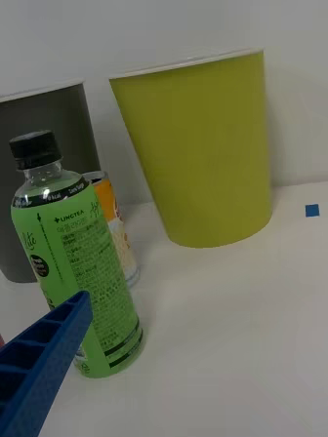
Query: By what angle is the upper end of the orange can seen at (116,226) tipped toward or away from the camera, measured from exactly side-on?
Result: Toward by 25 degrees.
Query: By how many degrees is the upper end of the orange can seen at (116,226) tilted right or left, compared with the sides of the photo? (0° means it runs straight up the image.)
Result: Left by 18 degrees.
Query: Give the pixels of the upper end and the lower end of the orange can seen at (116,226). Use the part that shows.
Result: (97,169) and (135,284)
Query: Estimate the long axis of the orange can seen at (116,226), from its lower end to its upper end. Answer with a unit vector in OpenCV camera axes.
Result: x=-0.24, y=-0.87, z=-0.42
